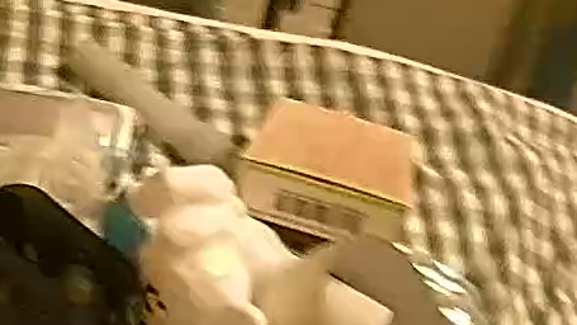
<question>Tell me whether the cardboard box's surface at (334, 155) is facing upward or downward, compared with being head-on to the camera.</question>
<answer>upward</answer>
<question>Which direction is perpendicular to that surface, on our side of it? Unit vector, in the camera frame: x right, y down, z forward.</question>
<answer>[0.22, -0.90, -0.37]</answer>
